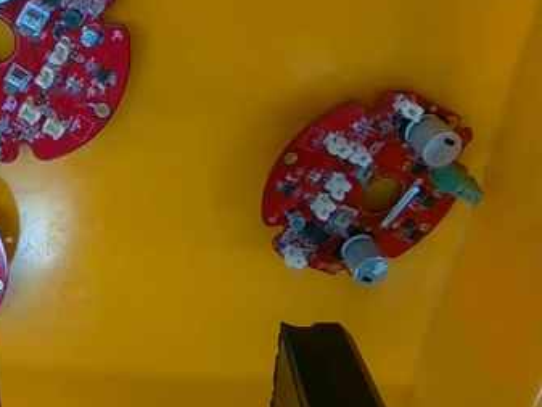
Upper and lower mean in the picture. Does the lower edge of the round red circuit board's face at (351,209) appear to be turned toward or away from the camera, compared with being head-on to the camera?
away from the camera
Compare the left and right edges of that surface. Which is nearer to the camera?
the left edge
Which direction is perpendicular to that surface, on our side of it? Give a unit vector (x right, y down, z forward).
[0.32, 0.61, -0.72]
